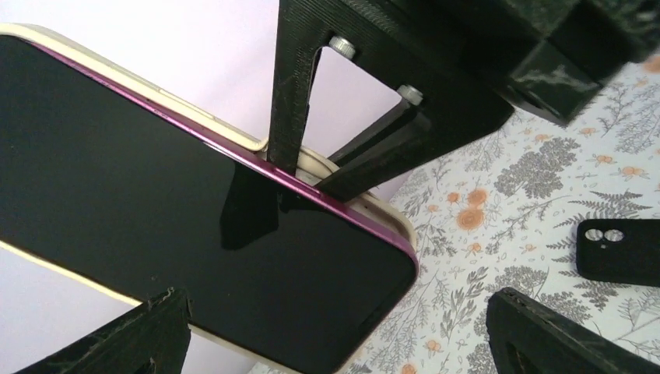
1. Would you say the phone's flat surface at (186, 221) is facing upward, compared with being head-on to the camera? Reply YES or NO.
NO
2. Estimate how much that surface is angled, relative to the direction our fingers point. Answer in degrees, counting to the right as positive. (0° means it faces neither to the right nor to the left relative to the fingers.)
-2
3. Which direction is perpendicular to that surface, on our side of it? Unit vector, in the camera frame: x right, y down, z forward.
[-0.04, 0.42, -0.91]
